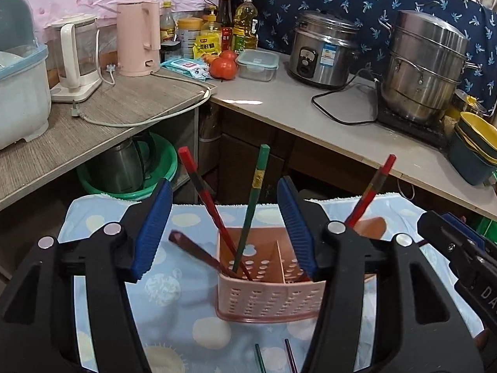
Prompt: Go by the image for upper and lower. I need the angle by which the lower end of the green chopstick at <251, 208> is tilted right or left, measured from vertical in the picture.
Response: left by 14°

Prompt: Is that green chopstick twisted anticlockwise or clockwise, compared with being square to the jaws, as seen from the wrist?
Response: clockwise

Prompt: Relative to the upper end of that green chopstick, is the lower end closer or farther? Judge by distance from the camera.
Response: farther

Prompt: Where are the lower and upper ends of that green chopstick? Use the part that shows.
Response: <234, 272> and <265, 144>

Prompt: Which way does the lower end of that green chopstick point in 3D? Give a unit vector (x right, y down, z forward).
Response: (-0.19, 0.87, 0.45)

